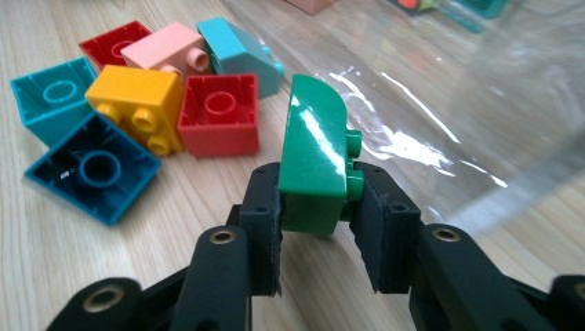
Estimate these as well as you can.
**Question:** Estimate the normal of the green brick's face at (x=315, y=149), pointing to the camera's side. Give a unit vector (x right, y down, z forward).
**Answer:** (-0.01, -0.50, -0.87)

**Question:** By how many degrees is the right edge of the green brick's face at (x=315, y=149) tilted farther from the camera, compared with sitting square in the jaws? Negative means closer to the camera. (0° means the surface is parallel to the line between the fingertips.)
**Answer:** -1

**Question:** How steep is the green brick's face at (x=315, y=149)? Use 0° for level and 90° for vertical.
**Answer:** 4°

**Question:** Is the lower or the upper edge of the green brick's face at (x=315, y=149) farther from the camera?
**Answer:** The upper edge

